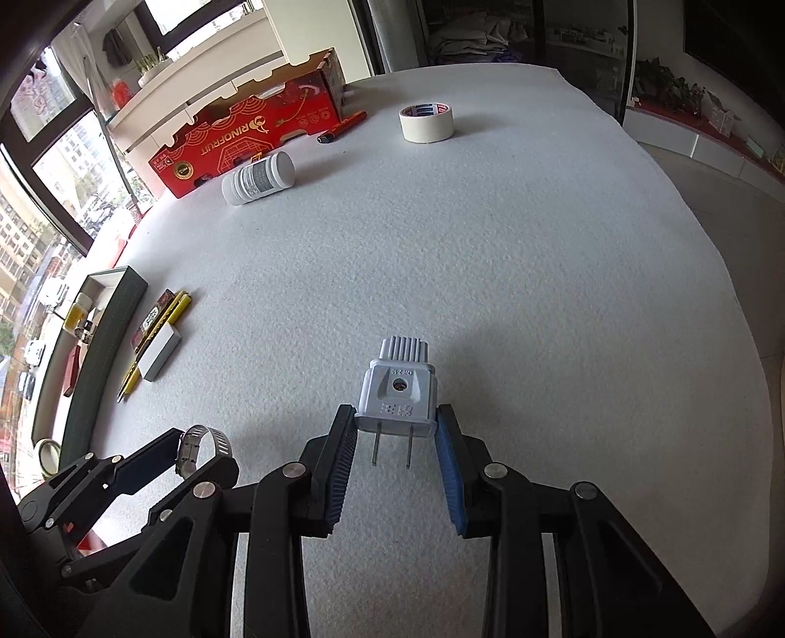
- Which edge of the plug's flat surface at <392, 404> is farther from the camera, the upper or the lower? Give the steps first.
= Normal (right, down, forward): [0.04, -0.61, -0.79]
Result: upper
